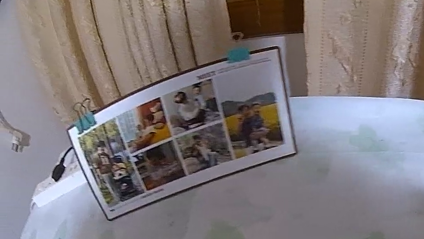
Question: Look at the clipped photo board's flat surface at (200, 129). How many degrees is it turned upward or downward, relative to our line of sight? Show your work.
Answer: Normal (right, down, forward): (-0.02, 0.23, -0.97)
Result: downward by 15 deg

